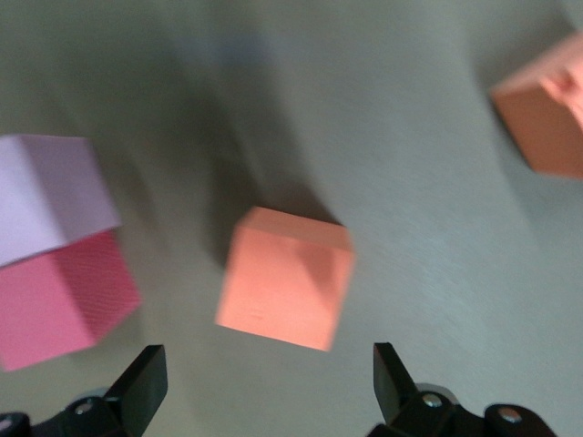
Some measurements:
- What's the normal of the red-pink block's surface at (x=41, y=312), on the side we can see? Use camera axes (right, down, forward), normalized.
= x=0.02, y=0.20, z=-0.98
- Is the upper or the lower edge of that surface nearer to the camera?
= Upper
